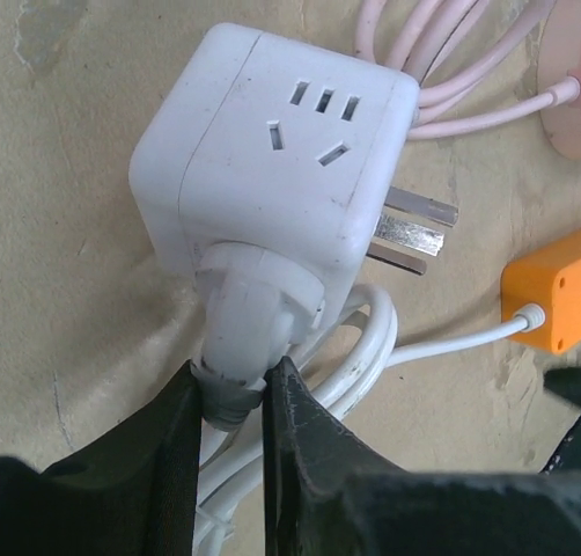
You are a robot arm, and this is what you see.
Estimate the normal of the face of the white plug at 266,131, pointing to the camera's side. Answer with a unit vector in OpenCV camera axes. [0.05, -0.36, -0.93]
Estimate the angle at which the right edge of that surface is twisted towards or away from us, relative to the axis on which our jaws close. towards us by 1°
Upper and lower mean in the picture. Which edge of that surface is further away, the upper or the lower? the upper edge
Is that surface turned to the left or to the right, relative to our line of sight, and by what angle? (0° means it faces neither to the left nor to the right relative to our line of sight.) 0°
